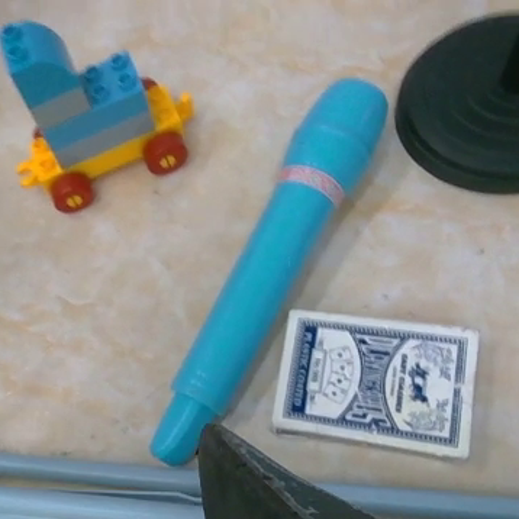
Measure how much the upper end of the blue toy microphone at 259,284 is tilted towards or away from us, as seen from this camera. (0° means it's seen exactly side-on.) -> 18° away from us
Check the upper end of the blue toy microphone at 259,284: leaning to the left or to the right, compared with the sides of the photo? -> to the right
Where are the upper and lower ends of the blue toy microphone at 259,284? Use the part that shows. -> 367,82 and 163,461
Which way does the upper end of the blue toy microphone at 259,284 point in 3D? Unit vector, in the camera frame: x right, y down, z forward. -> x=0.44, y=-0.85, z=0.31
